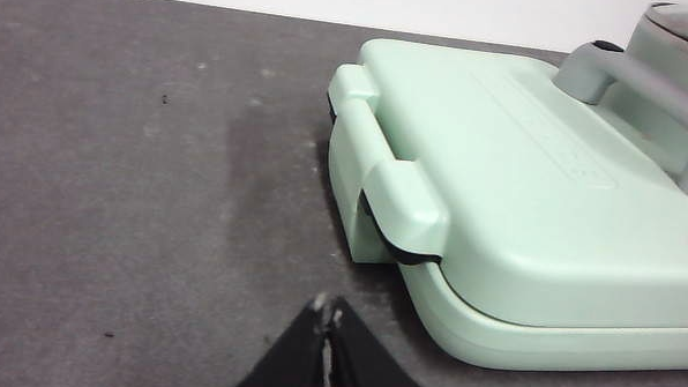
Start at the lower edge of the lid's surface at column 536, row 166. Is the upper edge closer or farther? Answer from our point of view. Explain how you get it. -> Normal (right, down, forward): (0.17, -0.81, -0.57)
Result: farther
